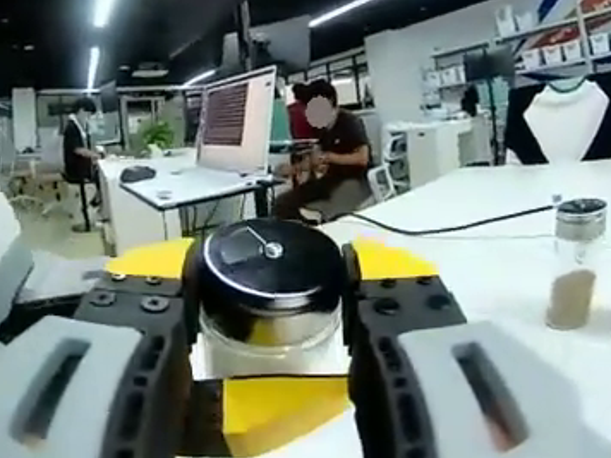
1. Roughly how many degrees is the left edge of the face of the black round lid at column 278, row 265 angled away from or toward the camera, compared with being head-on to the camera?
8 degrees toward the camera
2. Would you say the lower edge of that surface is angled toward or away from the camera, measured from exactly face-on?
Toward the camera
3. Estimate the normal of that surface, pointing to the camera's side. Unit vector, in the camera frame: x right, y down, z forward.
[0.12, -0.78, -0.61]
